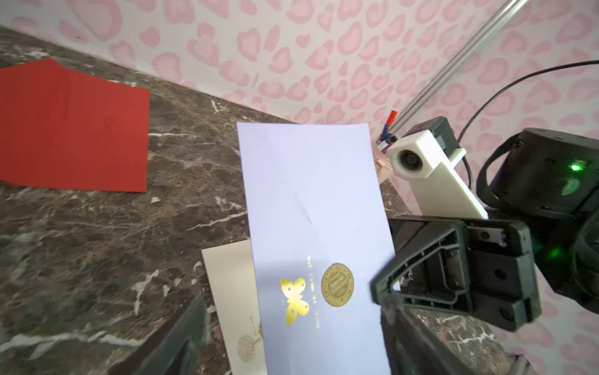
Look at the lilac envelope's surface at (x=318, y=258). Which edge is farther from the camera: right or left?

Right

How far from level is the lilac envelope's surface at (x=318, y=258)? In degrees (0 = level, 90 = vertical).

31 degrees

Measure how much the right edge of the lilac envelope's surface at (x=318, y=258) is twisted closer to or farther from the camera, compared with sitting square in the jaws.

Farther by 20 degrees

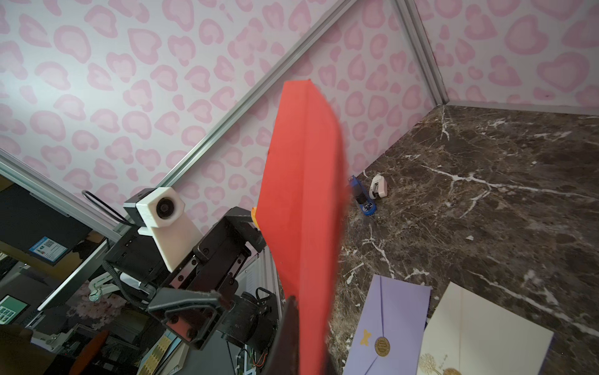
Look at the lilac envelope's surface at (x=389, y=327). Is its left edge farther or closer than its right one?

Farther

